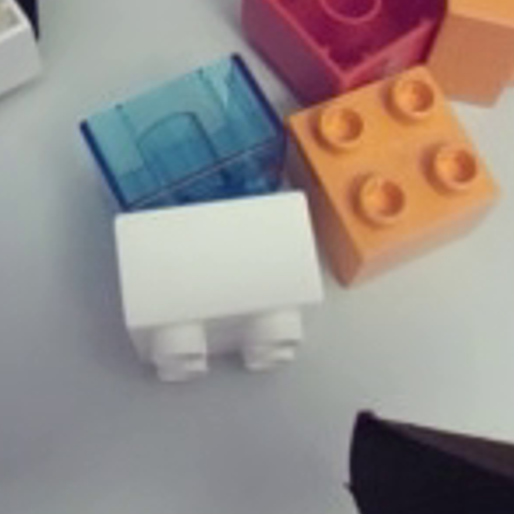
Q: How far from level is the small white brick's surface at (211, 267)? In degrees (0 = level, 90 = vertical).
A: 4°
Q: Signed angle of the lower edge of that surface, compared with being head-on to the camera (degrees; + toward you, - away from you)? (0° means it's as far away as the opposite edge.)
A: 14
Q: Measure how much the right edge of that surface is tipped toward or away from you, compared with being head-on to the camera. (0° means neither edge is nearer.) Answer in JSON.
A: {"direction": "none", "degrees": 0}
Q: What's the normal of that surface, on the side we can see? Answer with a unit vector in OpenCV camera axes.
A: [0.05, -0.25, -0.97]
